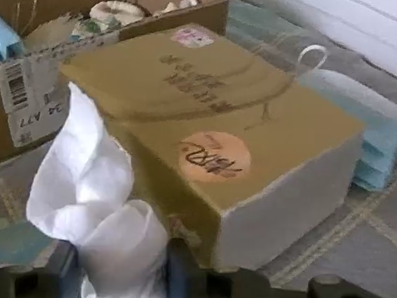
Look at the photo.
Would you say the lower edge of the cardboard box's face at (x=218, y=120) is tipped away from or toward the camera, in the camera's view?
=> toward
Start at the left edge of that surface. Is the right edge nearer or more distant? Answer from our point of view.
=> more distant
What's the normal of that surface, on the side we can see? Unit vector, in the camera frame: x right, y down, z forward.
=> x=0.08, y=-0.75, z=-0.66
